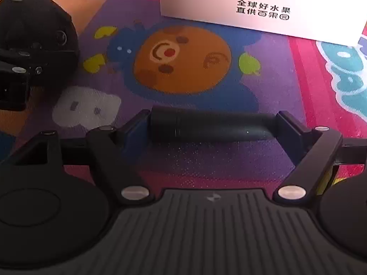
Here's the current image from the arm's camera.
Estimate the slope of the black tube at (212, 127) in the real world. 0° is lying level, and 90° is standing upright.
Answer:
4 degrees
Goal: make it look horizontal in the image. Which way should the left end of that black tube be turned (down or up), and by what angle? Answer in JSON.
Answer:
{"turn": "down", "degrees": 1}
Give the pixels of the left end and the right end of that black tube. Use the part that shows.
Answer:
(149, 124) and (276, 127)
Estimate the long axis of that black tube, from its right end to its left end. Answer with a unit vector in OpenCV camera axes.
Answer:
x=-1.00, y=-0.04, z=-0.02
